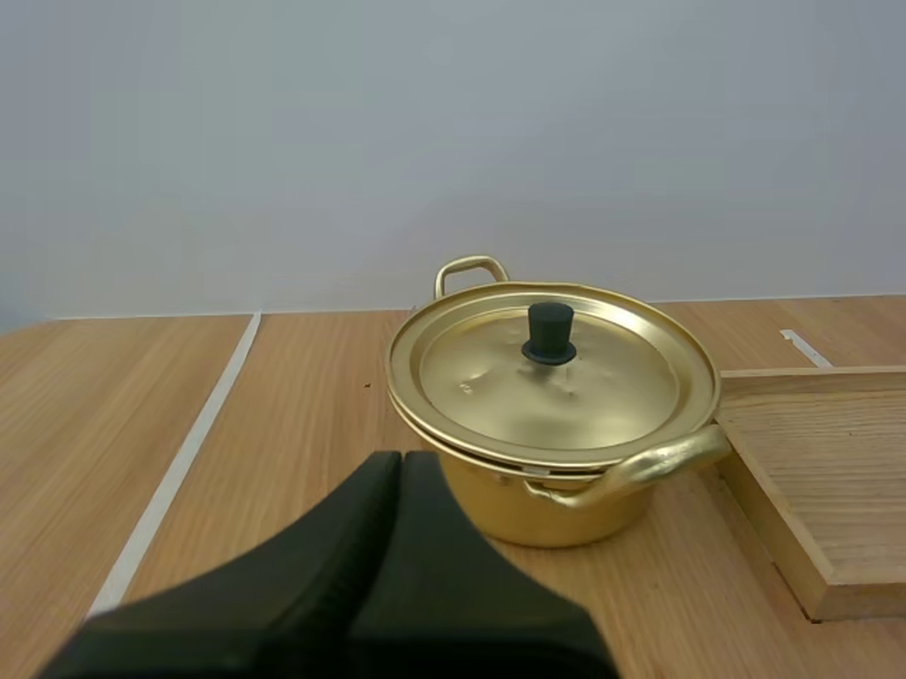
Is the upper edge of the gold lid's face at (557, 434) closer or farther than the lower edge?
farther

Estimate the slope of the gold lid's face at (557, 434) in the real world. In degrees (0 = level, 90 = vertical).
1 degree

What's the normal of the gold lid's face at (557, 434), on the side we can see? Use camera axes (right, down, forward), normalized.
[-0.01, -0.85, -0.52]

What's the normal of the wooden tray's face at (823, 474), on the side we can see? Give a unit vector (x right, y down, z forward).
[-0.02, -0.86, -0.51]

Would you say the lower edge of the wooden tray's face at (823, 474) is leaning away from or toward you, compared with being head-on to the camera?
toward

